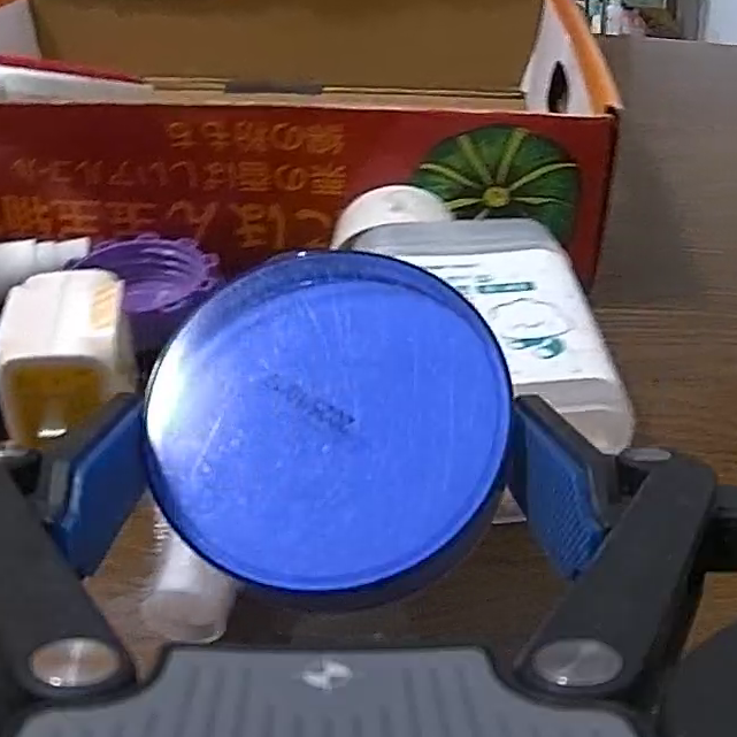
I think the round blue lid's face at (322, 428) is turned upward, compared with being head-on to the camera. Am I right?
Yes.
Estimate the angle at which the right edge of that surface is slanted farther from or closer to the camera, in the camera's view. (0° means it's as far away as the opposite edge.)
6° closer to the camera.
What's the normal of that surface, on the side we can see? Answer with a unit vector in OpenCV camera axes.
[-0.05, -0.52, -0.85]
